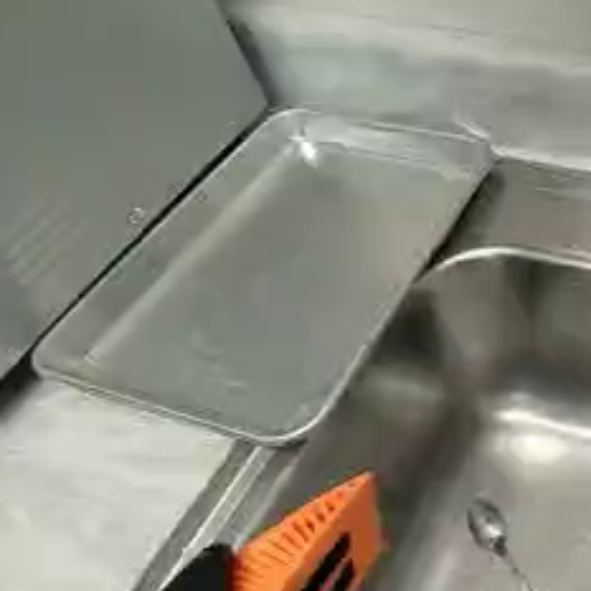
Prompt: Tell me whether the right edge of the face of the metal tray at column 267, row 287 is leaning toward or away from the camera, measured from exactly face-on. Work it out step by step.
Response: Normal (right, down, forward): (-0.36, -0.64, -0.68)
Result: toward

